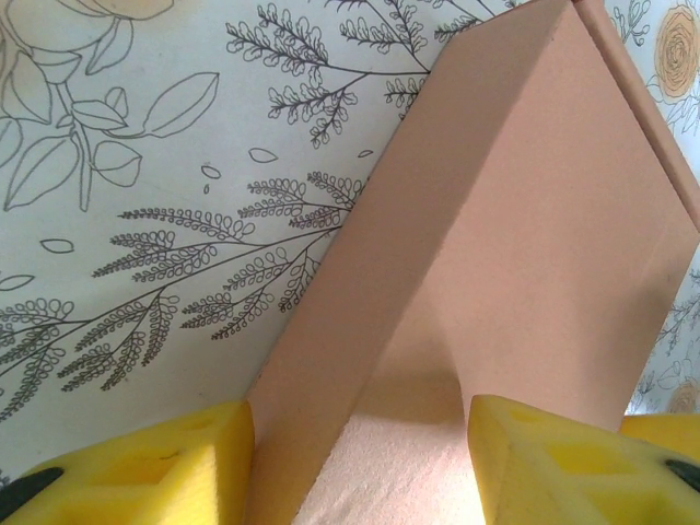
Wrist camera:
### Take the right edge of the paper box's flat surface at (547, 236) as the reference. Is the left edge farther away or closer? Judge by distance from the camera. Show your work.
Normal (right, down, forward): x=0.48, y=0.15, z=-0.86
Result: Closer

